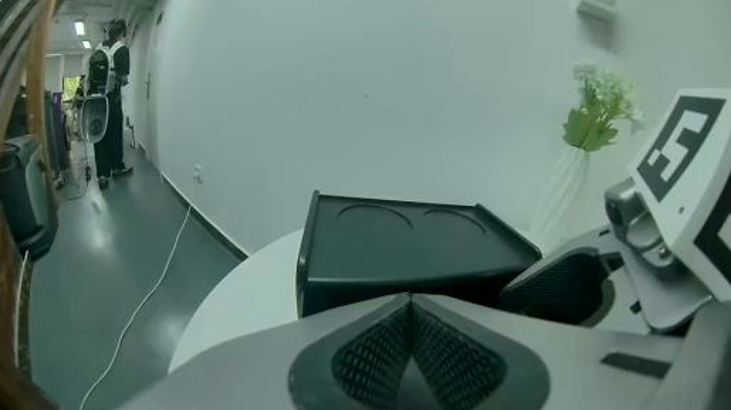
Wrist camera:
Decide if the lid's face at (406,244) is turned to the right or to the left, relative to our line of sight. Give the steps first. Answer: Normal (right, down, forward): (0.13, -0.89, -0.44)
Result: To the right.
